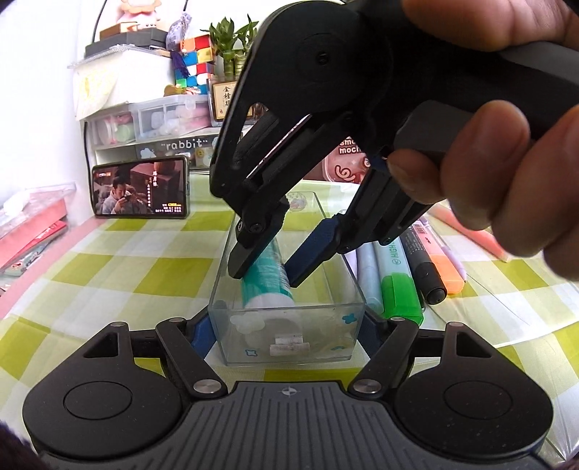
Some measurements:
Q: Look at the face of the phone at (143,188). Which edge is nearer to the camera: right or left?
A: The right edge
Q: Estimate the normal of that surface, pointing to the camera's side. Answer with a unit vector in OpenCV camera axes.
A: (-0.07, 0.23, -0.97)
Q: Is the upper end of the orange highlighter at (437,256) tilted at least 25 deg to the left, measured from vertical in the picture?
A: Yes
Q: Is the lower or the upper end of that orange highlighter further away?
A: The upper end
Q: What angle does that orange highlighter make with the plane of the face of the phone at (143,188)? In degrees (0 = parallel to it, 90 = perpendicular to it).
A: 75 deg
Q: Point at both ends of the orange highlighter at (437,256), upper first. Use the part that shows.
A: (414,222) and (459,291)
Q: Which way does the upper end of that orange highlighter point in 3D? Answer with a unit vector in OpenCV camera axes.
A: (0.07, -0.47, 0.88)
